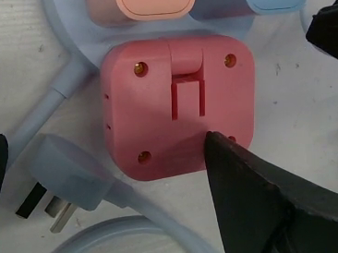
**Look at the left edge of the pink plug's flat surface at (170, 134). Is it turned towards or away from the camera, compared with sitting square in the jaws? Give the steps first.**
Normal (right, down, forward): x=0.42, y=0.21, z=-0.88
Line between the fingertips: x=0.99, y=0.00, z=0.13
Result: Towards the camera.

